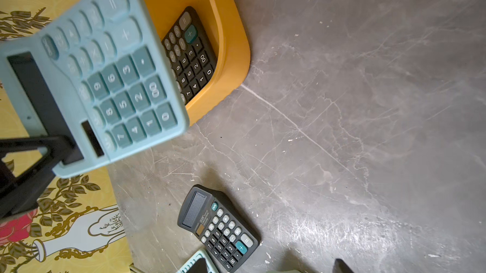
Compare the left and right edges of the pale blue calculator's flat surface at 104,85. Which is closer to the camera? right
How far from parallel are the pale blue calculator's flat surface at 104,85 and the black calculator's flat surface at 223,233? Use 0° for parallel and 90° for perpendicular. 12 degrees
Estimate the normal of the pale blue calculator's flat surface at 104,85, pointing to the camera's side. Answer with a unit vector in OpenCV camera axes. (-0.36, 0.20, -0.91)
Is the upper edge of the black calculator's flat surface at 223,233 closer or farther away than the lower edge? closer
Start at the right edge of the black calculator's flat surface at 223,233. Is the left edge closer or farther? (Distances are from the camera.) farther
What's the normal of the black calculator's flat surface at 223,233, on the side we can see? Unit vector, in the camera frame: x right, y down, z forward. (-0.55, 0.17, -0.82)
